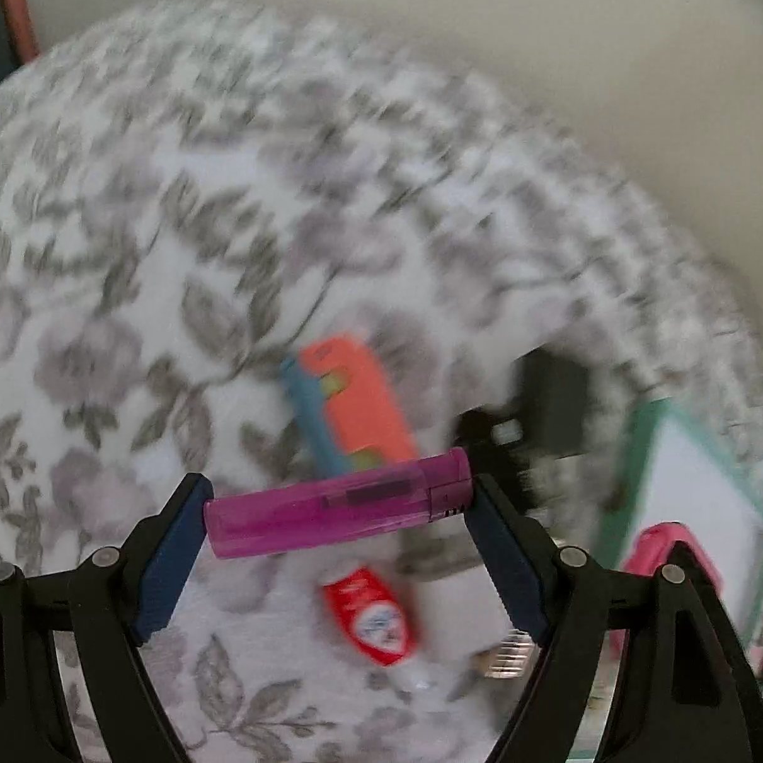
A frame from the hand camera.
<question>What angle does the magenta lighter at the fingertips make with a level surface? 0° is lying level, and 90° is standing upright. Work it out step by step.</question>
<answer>Ends: left 207,534; right 472,475
Axis, right to left (right, down, forward): x=-0.97, y=0.23, z=-0.12
Up: x=0.22, y=-0.30, z=-0.93
Result: 9 degrees</answer>
